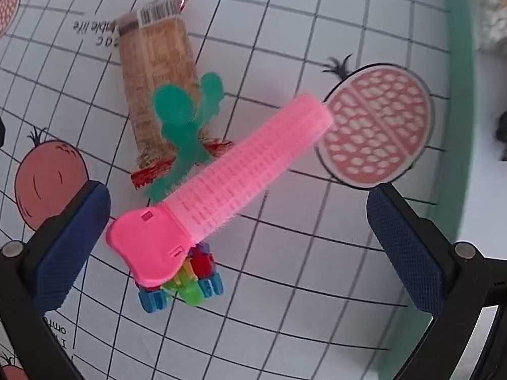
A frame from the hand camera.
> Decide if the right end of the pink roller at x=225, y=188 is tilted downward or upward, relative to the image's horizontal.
up
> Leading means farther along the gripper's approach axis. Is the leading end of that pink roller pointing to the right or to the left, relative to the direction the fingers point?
right
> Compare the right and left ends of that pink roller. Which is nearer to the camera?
left
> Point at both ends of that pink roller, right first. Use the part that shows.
x=322, y=104 and x=124, y=266
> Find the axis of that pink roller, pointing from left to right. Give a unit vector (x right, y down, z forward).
(0.70, -0.63, 0.33)
